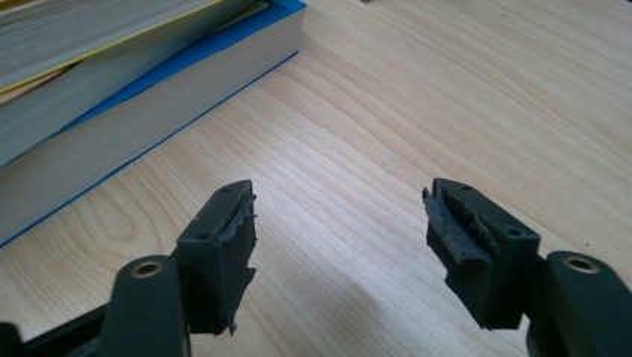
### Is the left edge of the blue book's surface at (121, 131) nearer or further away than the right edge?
nearer

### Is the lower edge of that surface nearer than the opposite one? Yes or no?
no

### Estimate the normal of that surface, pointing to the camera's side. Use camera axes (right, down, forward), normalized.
[0.78, 0.57, -0.24]

